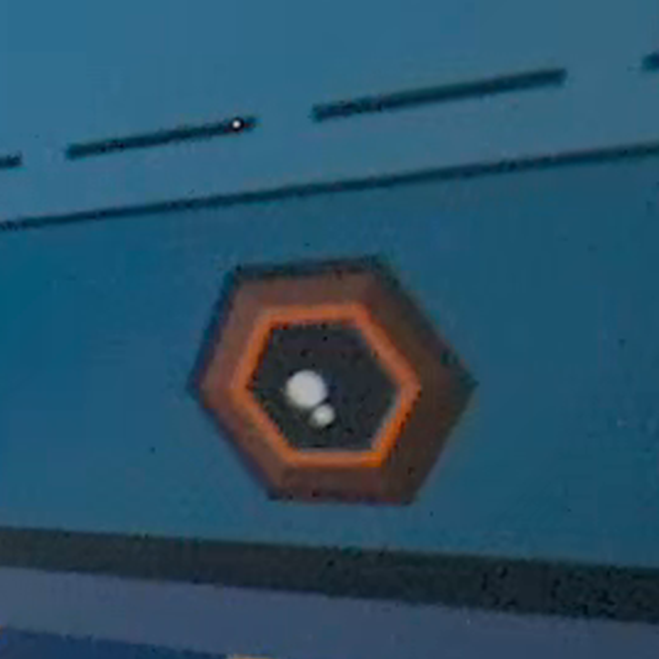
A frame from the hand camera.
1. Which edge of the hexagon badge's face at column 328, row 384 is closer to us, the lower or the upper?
The upper edge.
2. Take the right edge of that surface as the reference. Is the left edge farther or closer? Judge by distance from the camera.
Farther.
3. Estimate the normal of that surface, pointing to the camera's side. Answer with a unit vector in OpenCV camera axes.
[-0.59, 0.51, -0.63]
